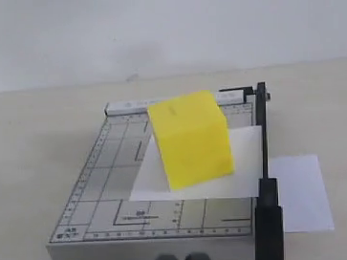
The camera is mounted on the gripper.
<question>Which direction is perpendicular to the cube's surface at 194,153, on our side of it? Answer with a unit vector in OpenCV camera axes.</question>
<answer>(0.23, 0.47, -0.85)</answer>
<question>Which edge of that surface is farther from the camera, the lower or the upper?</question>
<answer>The lower edge</answer>
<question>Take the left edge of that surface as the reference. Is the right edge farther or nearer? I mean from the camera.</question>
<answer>Farther</answer>
